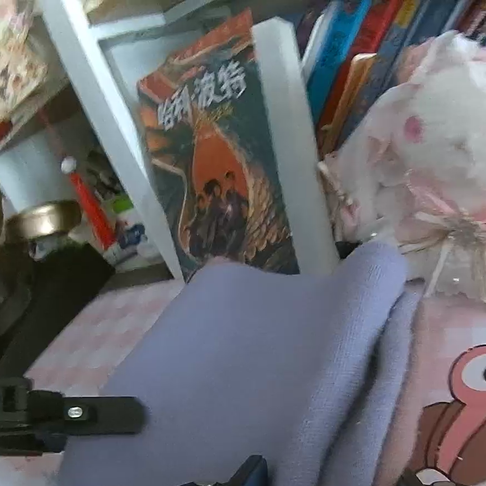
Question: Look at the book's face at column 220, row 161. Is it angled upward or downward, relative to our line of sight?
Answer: Down.

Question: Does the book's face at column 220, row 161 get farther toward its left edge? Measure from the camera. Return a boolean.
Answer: True

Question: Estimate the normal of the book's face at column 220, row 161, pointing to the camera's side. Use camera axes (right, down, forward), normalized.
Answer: [-0.71, 0.28, -0.64]

